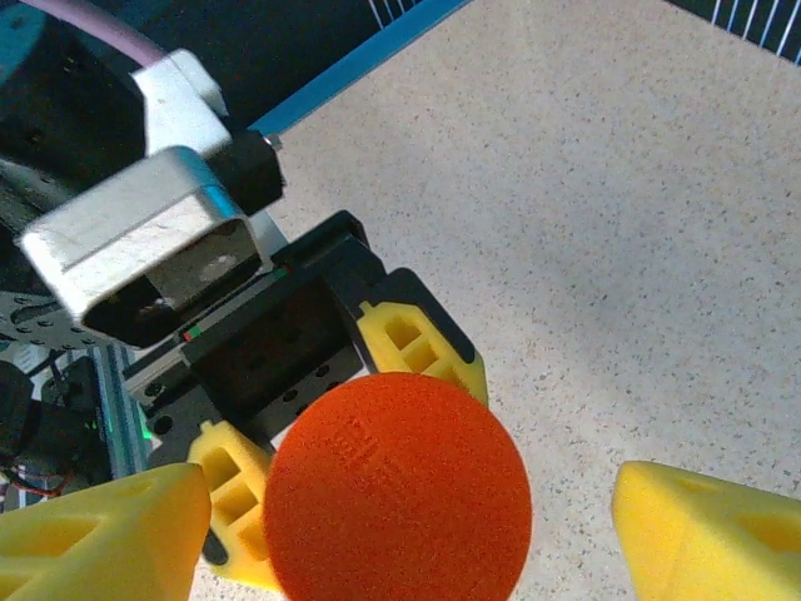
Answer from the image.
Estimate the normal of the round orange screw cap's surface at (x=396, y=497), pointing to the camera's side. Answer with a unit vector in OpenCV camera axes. (0.05, -0.28, -0.96)
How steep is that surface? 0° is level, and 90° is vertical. 25 degrees.
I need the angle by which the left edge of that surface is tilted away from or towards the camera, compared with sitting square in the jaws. Towards by 4 degrees.
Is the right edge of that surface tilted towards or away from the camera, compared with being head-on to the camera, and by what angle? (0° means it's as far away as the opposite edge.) Away by 3 degrees.
